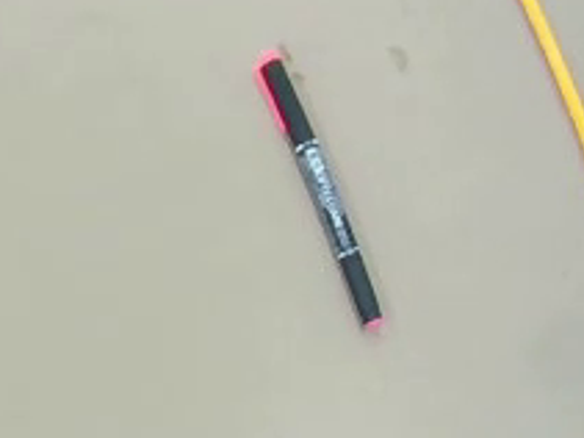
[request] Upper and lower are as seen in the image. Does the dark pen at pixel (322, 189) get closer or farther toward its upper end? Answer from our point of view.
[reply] farther
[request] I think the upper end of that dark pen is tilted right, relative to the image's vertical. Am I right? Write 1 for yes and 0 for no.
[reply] 0
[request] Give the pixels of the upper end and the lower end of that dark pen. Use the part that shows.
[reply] (262, 53) and (375, 329)
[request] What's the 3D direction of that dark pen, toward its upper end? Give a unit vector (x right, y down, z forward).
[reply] x=-0.37, y=-0.90, z=0.22
